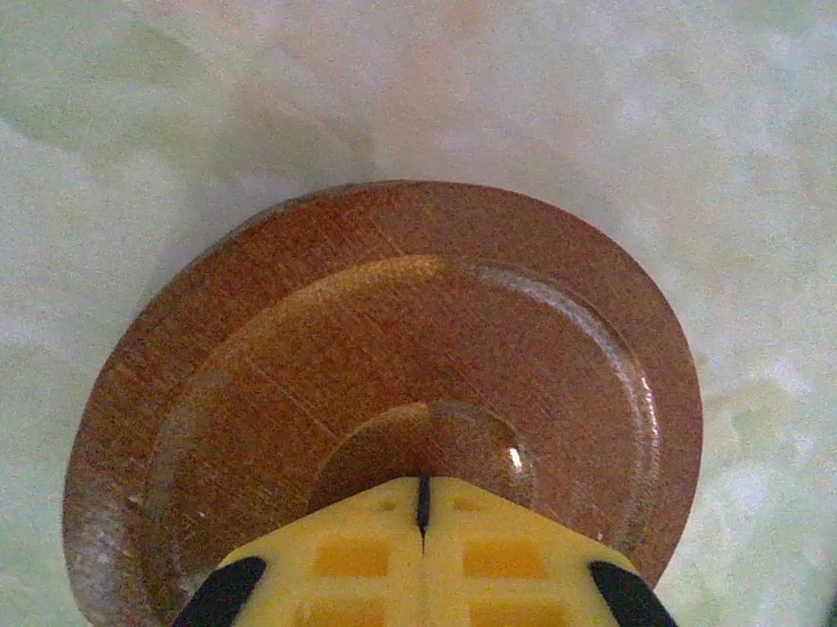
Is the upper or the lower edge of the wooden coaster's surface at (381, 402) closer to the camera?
Upper.
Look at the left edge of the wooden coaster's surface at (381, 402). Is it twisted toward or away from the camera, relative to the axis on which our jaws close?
Toward.
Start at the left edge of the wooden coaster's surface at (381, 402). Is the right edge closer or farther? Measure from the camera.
Farther.
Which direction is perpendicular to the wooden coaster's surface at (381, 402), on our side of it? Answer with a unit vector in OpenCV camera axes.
(0.25, 0.25, -0.93)
